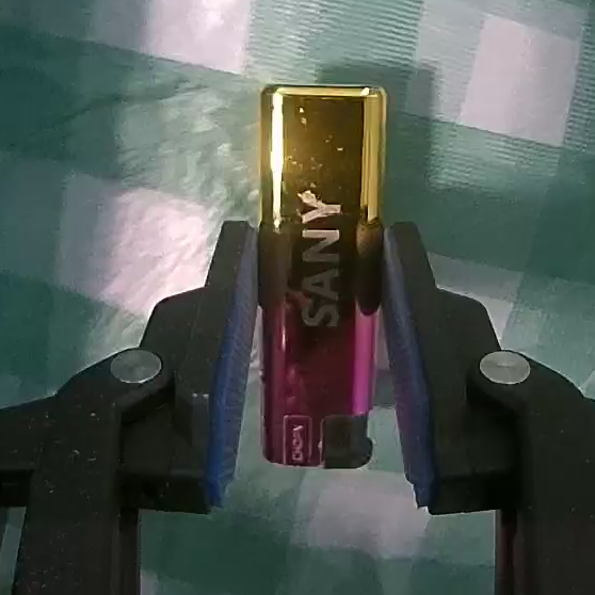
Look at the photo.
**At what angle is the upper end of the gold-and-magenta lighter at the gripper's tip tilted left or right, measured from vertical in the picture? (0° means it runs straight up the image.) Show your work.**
Ends: upper <321, 85>; lower <319, 466>
Result: 0°.

